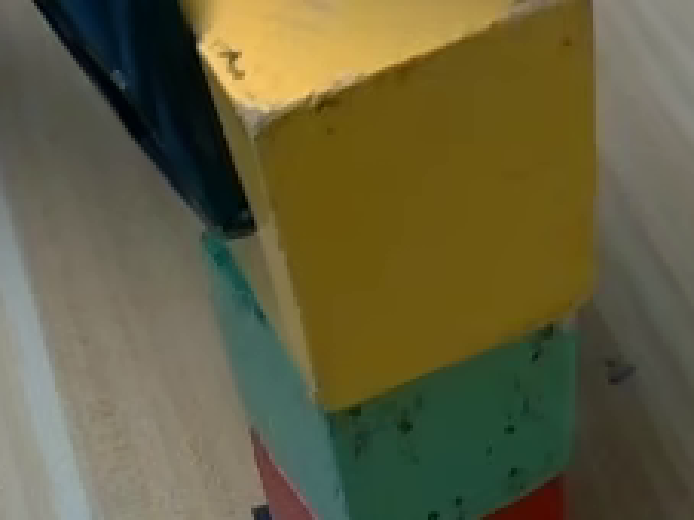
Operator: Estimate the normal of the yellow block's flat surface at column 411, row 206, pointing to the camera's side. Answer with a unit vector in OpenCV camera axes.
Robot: [0.37, 0.48, -0.80]
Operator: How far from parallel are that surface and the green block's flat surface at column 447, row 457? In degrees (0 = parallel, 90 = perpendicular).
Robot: 6°
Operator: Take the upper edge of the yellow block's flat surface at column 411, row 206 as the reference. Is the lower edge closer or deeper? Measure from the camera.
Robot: deeper
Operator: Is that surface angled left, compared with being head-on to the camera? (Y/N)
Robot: N
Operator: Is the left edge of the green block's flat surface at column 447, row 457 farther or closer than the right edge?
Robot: closer
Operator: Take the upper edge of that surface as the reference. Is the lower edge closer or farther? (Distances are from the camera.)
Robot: farther
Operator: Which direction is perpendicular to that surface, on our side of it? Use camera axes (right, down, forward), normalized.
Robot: [0.46, 0.49, -0.74]
